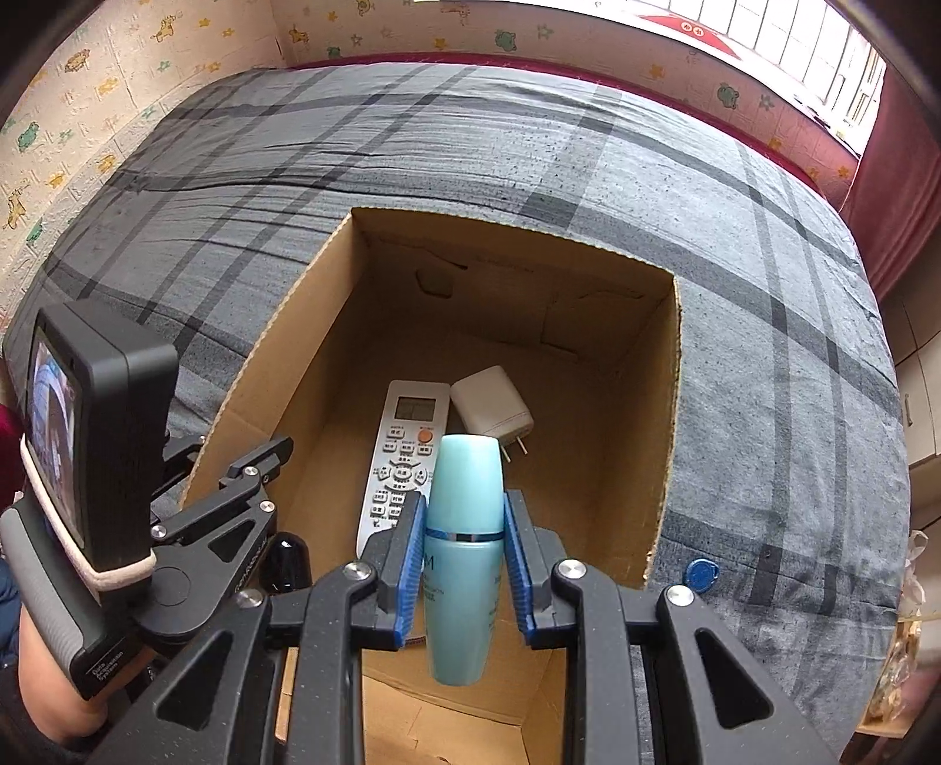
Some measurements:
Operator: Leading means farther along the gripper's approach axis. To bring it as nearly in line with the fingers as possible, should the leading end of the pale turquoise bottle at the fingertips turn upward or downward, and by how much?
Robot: turn it 62 degrees down
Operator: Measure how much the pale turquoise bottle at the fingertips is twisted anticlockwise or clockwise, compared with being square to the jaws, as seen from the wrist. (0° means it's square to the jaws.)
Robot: 2 degrees clockwise
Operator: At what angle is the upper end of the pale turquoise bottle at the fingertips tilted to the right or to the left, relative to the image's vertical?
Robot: 2 degrees right
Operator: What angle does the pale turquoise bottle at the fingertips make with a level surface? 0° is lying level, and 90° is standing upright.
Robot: 9 degrees
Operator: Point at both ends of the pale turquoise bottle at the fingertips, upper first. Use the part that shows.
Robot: (x=465, y=434) and (x=458, y=685)
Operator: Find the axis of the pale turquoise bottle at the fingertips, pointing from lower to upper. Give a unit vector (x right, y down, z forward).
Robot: [0.02, -0.96, 0.29]
